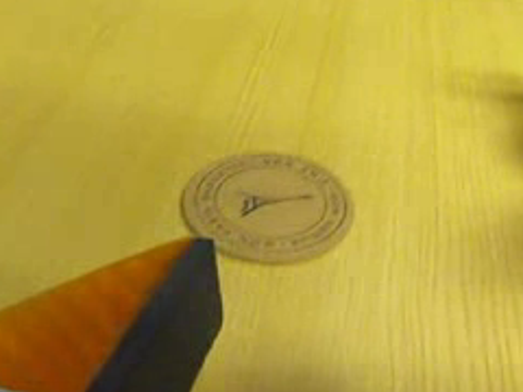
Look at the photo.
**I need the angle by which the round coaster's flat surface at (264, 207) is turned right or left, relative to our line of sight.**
4 degrees right.

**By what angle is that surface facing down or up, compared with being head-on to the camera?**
42 degrees up.

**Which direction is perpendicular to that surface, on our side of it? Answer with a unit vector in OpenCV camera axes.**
x=0.05, y=-0.69, z=-0.72

